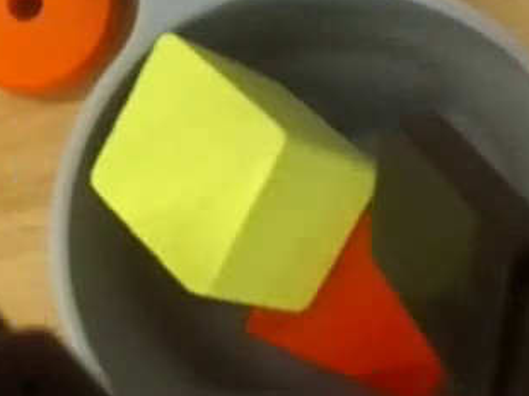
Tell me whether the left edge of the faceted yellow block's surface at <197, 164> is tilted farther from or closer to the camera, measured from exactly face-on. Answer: farther from the camera
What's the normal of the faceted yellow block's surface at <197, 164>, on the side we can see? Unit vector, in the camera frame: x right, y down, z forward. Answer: [-0.24, 0.03, -0.97]
